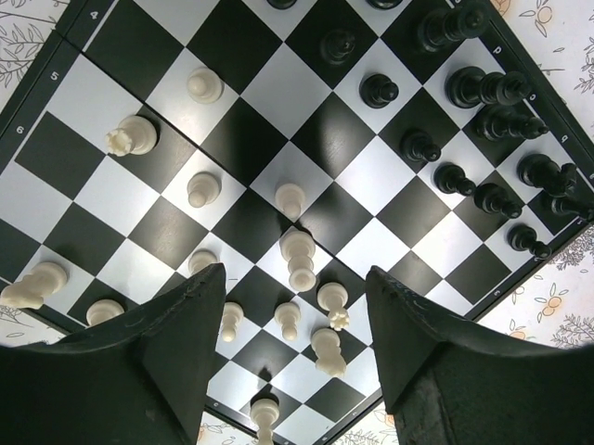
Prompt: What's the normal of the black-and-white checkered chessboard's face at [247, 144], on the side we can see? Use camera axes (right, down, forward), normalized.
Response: x=0.08, y=0.36, z=-0.93

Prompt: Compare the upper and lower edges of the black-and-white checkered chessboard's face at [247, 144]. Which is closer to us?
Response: upper

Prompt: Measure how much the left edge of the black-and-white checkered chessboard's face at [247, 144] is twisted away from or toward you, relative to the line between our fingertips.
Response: 5° toward

